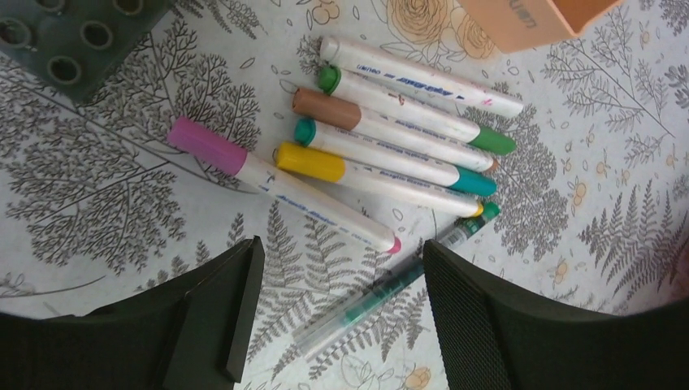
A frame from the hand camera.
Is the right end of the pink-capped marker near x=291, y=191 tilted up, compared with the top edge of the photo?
No
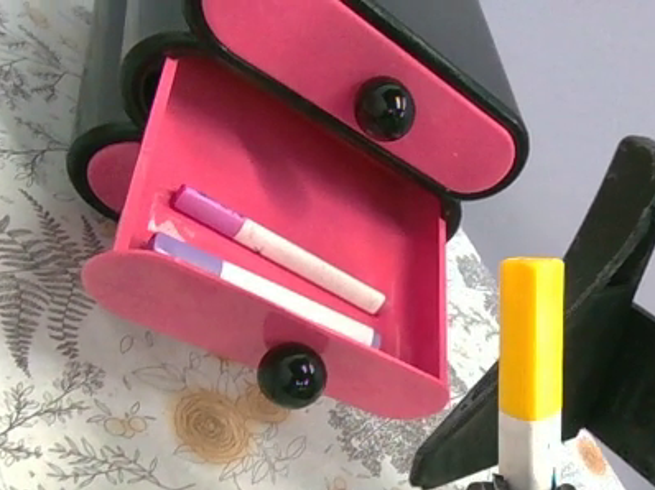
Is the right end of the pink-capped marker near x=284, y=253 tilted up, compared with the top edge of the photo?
No
